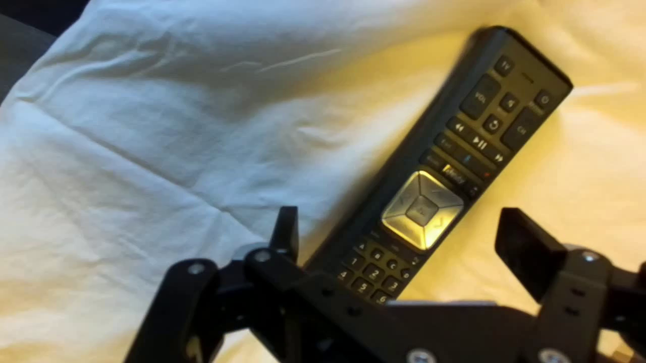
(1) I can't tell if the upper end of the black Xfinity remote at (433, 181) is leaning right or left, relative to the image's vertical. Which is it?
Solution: Right
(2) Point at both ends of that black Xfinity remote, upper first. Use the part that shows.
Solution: (538, 44) and (342, 299)
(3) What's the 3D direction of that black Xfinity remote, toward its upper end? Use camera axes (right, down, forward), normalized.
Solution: x=0.59, y=-0.80, z=-0.10
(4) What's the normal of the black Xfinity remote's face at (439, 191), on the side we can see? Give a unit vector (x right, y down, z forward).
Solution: x=0.06, y=0.17, z=-0.98
